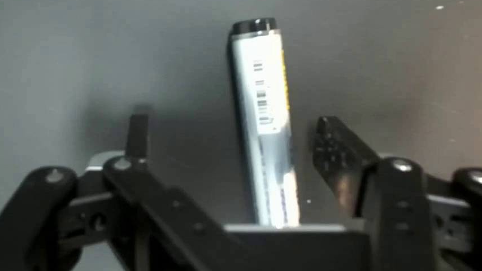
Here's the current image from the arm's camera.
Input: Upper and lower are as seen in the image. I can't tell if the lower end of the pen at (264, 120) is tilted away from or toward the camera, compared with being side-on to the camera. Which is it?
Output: away
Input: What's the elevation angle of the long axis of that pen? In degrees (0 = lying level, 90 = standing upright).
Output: 0 deg
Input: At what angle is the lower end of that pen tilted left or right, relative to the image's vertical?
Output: 7 deg right
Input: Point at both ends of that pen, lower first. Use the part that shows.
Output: (277, 227) and (252, 19)
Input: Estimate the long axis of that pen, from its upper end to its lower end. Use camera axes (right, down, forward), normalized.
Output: x=0.11, y=0.97, z=0.20
